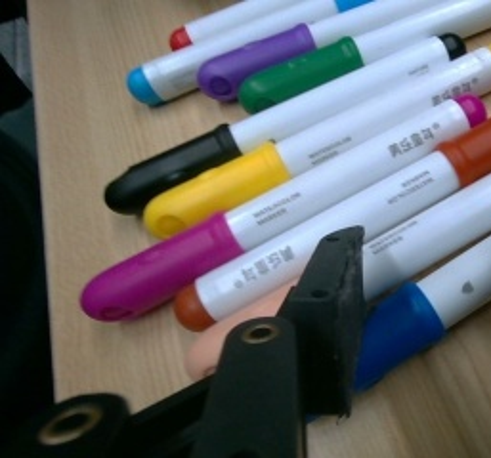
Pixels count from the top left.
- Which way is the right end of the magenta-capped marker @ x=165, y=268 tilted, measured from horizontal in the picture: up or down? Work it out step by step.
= Ends: right x=232, y=231; left x=86, y=313
Result: up
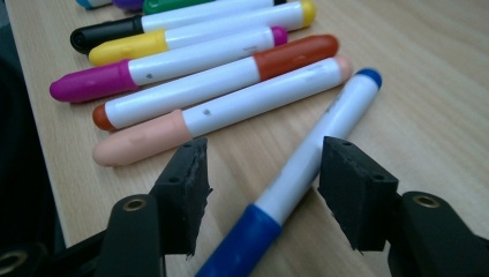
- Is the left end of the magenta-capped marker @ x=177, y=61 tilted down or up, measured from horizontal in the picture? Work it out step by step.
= Ends: left x=52, y=95; right x=286, y=32
Result: down
